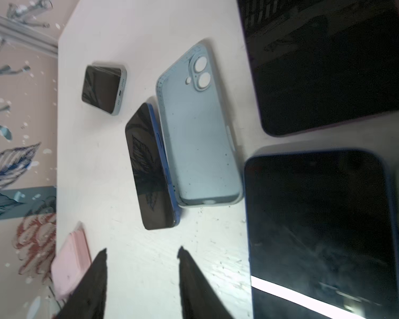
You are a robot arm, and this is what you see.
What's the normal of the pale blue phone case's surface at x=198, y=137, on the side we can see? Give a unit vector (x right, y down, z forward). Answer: (-0.53, -0.01, -0.85)
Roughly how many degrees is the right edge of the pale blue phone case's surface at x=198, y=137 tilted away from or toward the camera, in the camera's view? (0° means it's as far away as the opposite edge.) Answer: 32 degrees toward.
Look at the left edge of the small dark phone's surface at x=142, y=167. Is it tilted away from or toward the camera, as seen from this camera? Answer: Away.
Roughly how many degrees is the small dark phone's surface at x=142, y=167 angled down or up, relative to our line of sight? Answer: 5 degrees down.
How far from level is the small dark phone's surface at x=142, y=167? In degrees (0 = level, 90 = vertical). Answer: 5 degrees.
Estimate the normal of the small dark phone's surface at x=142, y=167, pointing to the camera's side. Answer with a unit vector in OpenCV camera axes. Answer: (-0.59, 0.03, -0.81)
